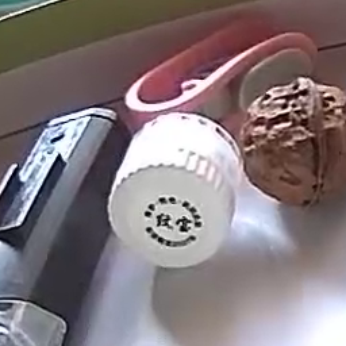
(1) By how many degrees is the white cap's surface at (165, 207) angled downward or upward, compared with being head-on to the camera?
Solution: down by 36°
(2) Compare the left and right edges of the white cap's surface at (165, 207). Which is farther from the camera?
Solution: left
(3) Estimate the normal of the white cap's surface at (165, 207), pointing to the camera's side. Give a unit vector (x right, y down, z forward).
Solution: x=-0.16, y=0.55, z=-0.82
